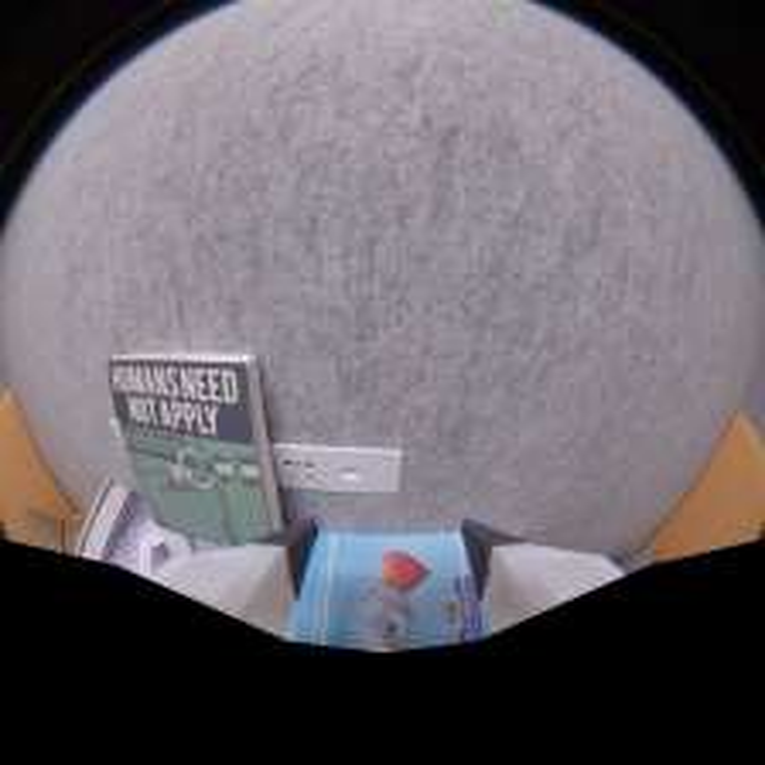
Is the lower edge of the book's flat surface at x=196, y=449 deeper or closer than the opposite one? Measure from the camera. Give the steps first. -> Normal (right, down, forward): (-0.01, 0.26, -0.96)
Result: Deeper
